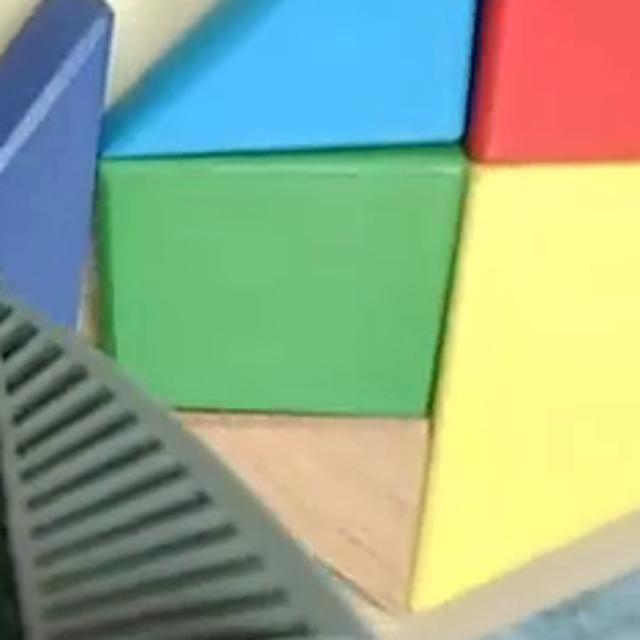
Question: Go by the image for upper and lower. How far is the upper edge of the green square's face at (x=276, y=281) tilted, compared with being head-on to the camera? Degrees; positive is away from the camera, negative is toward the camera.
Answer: -38

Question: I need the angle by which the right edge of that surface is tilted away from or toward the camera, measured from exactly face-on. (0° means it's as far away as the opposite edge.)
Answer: away from the camera by 7 degrees

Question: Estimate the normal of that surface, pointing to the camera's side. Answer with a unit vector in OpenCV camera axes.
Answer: (0.12, 0.63, -0.77)

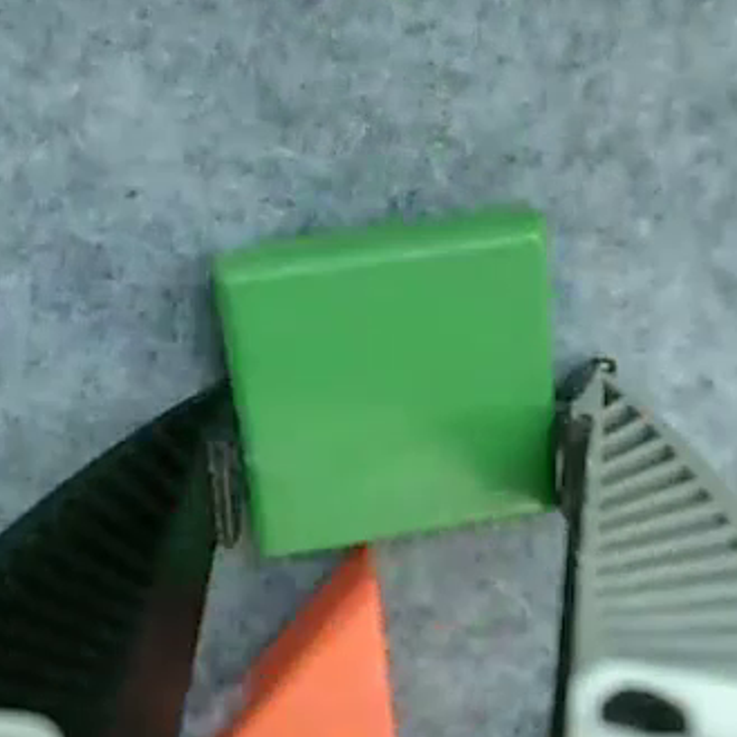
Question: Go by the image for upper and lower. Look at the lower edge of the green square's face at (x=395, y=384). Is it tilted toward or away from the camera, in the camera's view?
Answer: away from the camera

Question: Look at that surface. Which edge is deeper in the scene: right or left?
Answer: the right edge

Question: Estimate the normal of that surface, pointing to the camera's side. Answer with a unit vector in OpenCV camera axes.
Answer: (0.13, 0.42, -0.90)

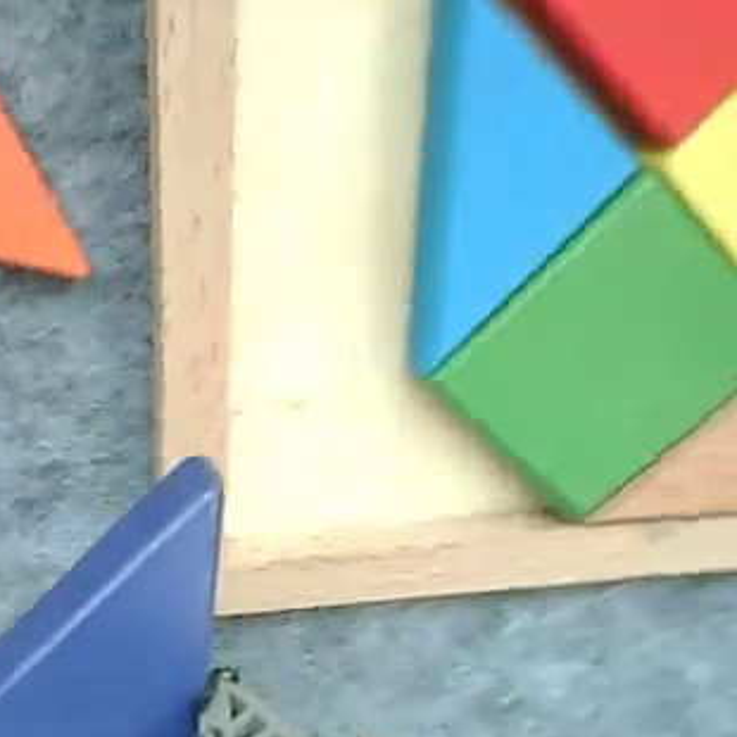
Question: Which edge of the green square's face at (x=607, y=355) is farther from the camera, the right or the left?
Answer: the right edge

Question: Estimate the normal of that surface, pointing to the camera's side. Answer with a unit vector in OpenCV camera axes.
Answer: (0.30, 0.33, -0.90)

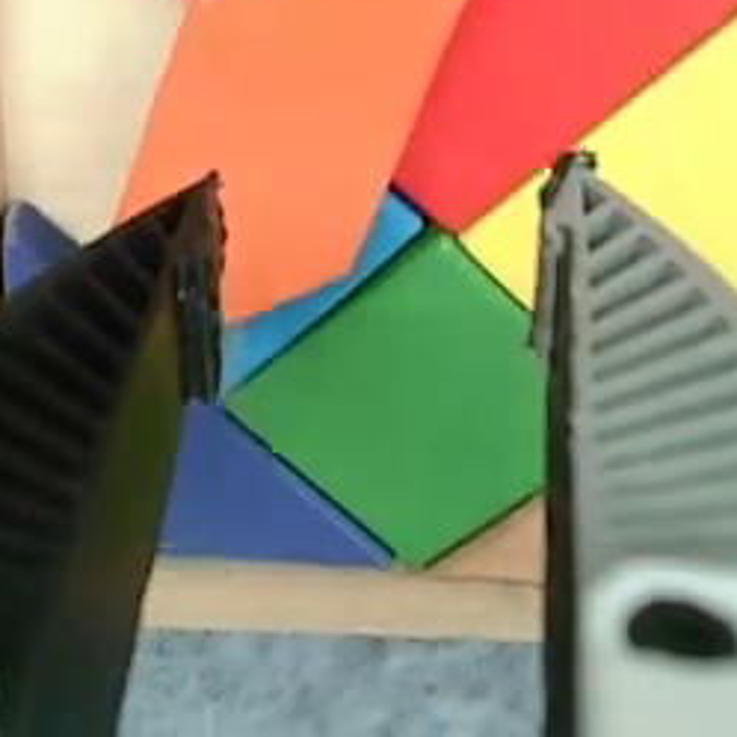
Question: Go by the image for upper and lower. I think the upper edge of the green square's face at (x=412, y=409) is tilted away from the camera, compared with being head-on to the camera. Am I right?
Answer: nope

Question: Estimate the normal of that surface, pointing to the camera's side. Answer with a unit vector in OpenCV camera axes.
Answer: (0.02, 0.60, -0.80)

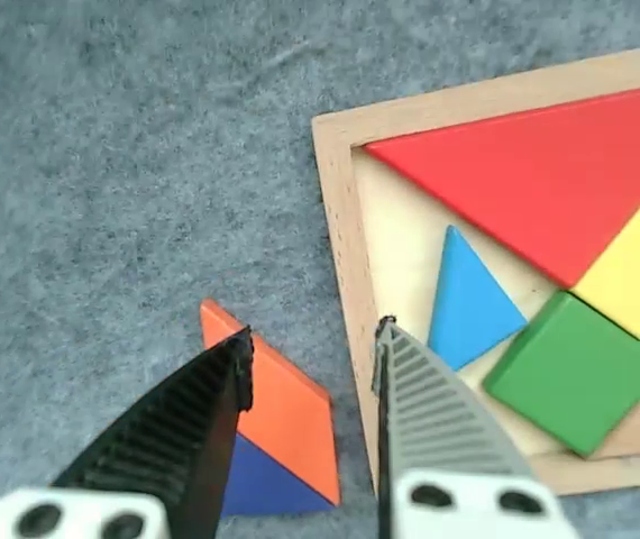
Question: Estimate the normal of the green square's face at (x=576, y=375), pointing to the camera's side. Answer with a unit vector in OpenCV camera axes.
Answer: (-0.04, 0.17, -0.98)

